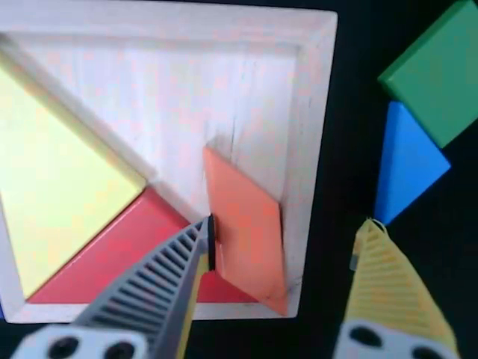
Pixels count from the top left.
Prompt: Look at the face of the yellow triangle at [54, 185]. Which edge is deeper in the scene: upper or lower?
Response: lower

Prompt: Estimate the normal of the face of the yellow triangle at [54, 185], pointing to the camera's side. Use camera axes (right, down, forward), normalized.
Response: x=0.10, y=0.34, z=-0.93

